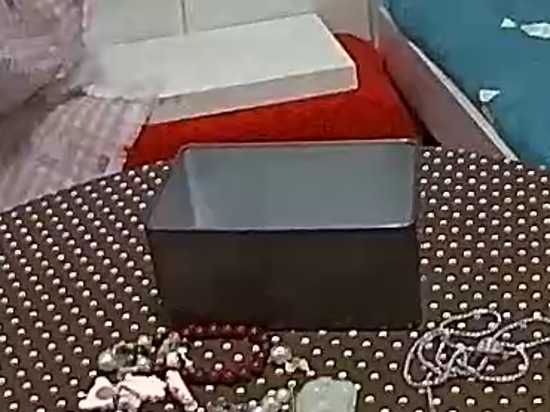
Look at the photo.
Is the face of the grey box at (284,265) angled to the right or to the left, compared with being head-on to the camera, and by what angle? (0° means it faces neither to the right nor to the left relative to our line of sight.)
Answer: To the left by 10°
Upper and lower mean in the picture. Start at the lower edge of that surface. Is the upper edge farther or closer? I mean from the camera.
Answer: Closer
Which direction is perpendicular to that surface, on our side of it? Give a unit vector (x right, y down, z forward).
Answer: x=-0.15, y=0.53, z=-0.84
